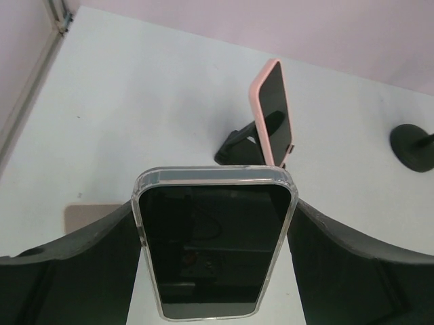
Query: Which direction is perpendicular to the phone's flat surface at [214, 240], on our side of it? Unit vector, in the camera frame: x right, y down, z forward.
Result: x=0.07, y=0.55, z=-0.83
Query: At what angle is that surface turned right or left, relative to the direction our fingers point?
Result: 5 deg right
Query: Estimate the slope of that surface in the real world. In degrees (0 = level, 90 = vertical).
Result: 57 deg
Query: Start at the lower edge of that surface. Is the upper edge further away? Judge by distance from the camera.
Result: No
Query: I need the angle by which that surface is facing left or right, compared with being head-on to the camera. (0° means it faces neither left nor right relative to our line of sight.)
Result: 6 deg right
